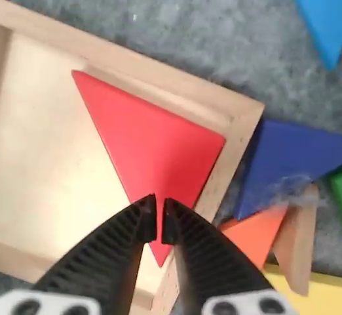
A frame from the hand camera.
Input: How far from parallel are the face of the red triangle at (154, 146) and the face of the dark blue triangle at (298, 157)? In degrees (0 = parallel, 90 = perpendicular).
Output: 1 degree
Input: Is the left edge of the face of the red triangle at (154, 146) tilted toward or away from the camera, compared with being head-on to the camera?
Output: away
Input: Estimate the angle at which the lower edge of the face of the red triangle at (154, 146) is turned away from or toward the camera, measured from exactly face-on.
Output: away by 10 degrees
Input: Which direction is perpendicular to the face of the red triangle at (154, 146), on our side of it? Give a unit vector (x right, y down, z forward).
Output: (-0.10, 0.21, -0.97)
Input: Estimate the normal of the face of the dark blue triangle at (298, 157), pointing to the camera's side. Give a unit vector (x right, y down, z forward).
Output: (-0.09, 0.20, -0.98)
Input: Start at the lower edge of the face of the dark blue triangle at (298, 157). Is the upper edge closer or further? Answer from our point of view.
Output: closer
